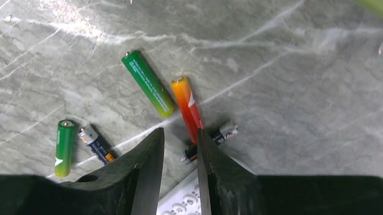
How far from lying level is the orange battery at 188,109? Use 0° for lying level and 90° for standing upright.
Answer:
1 degree
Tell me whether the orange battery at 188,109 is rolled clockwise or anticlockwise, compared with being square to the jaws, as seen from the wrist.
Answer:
anticlockwise
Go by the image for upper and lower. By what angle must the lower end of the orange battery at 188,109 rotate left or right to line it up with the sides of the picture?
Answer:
turn it left by 17 degrees
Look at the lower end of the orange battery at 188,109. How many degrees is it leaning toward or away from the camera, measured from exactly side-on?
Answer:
away from the camera by 27 degrees
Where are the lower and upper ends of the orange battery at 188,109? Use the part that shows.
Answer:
199,142 and 178,77
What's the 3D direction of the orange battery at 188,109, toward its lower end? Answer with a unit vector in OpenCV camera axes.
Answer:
x=0.26, y=0.86, z=0.44
